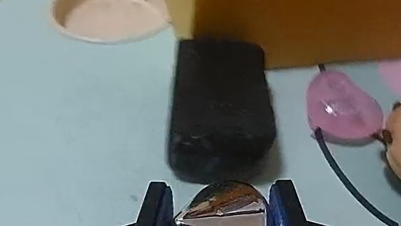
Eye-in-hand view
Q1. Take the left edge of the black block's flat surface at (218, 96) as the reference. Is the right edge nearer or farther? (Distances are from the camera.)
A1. farther

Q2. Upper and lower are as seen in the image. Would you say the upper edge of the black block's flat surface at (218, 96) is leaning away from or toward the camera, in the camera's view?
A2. away from the camera

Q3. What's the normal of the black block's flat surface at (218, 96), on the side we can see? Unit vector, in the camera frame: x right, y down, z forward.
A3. [0.08, -0.67, -0.74]

